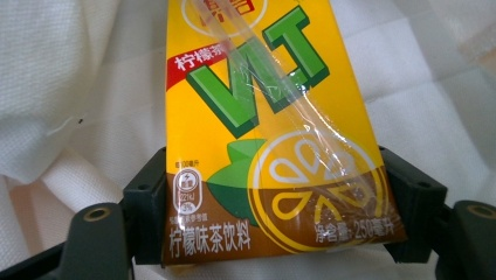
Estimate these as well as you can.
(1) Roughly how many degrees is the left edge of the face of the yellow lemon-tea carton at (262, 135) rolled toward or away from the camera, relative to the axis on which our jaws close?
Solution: away from the camera by 1°
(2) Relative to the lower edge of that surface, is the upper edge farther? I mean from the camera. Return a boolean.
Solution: true
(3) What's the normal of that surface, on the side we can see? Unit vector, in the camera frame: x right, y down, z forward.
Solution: [-0.01, -0.35, -0.94]
